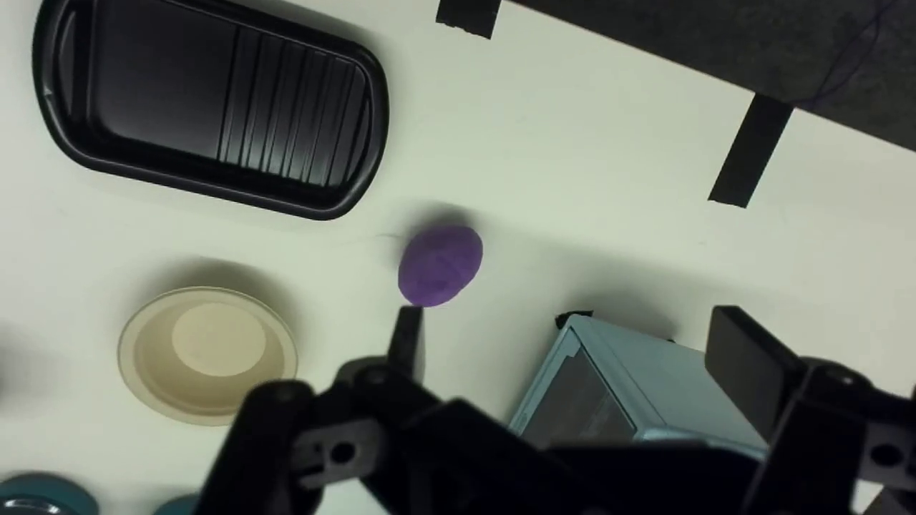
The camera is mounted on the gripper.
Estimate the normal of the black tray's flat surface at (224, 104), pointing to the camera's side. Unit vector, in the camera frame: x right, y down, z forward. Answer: [0.15, 0.44, -0.88]
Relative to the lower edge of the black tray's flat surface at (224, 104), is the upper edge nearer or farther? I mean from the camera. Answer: nearer
